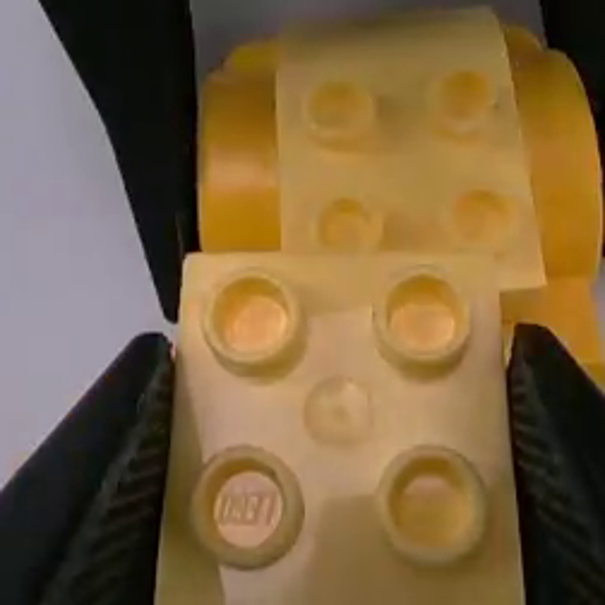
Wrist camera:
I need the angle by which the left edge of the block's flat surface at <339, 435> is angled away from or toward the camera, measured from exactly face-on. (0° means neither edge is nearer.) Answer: 0°
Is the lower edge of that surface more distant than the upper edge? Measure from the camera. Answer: no
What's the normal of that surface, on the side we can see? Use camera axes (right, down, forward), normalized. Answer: [-0.03, -0.32, -0.95]
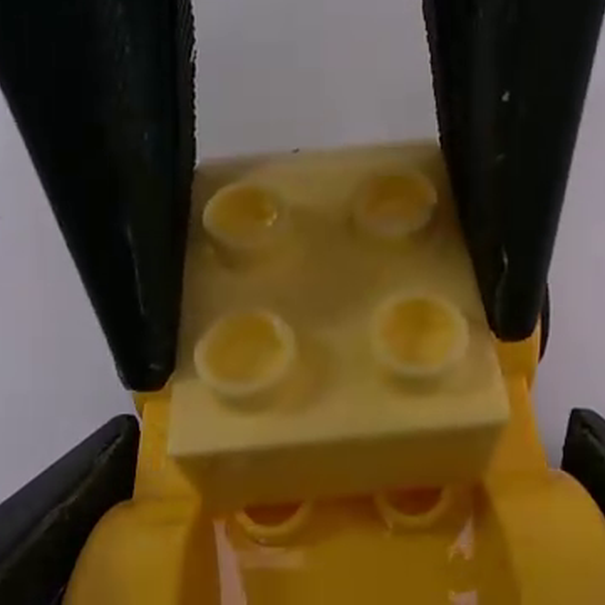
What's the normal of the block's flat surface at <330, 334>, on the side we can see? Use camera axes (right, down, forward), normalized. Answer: [-0.09, -0.30, -0.95]
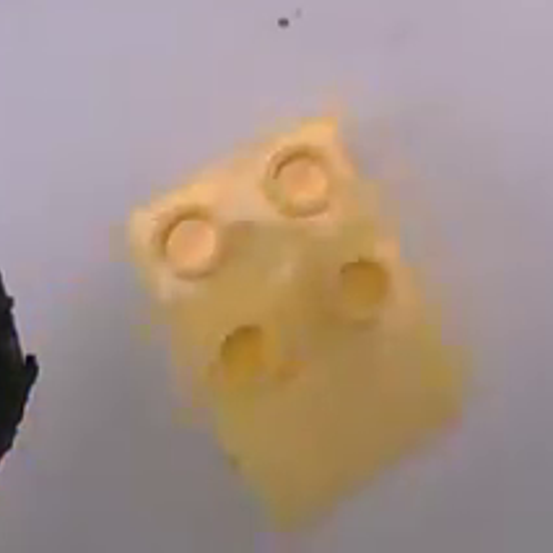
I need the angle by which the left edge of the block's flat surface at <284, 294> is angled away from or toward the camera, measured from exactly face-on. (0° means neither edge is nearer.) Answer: 2° toward
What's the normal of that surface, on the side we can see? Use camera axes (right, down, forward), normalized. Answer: [0.03, -0.04, -1.00]
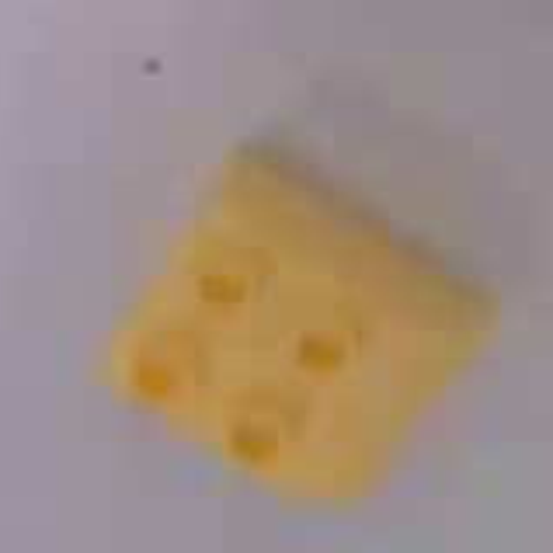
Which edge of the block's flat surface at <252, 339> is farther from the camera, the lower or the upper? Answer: lower
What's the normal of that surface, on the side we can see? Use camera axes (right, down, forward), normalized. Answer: [-0.13, 0.45, -0.89]
